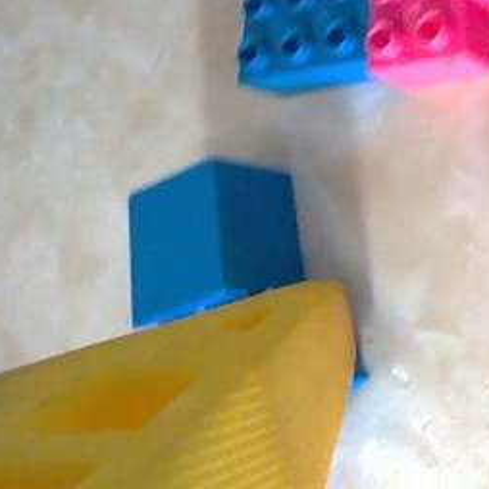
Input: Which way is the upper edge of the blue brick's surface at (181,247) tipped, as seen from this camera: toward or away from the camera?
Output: Away from the camera.
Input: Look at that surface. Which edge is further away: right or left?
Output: The left edge.
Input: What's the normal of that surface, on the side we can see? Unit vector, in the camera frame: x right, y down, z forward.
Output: [-0.70, -0.11, -0.71]
